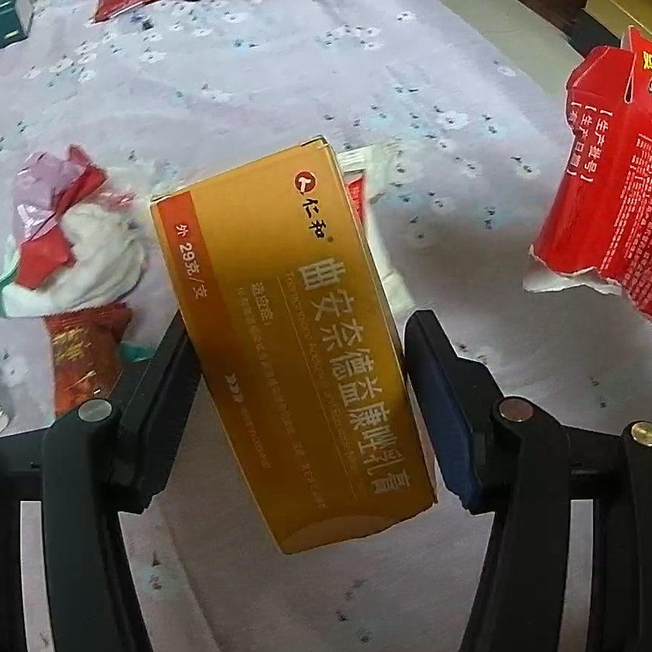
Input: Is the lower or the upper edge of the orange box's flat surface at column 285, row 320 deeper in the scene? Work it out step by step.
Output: Normal (right, down, forward): [-0.04, 0.21, -0.98]
Result: lower
